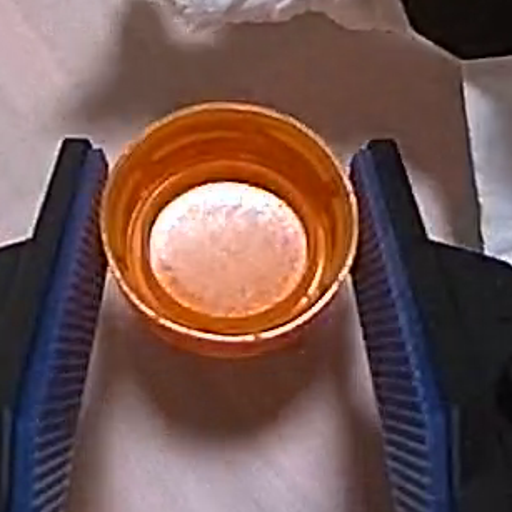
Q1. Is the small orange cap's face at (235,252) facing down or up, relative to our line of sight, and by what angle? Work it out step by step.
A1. Normal (right, down, forward): [0.08, -0.33, -0.94]
Result: 20 degrees up

